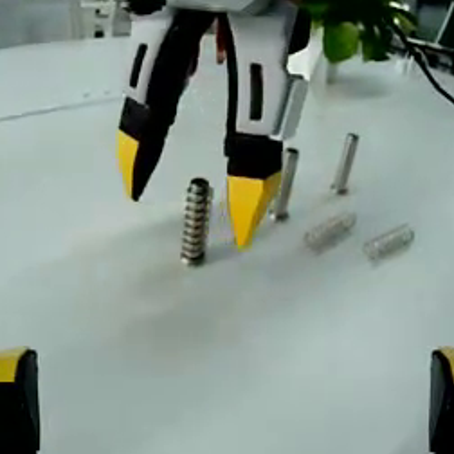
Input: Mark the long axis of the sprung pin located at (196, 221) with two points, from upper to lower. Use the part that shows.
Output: (201, 177) and (191, 266)
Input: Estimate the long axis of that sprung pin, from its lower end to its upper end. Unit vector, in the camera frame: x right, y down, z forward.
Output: (0.14, -0.81, -0.57)
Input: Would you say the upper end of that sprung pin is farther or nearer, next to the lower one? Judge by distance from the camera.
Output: nearer
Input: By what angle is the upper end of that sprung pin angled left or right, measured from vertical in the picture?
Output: 6° right
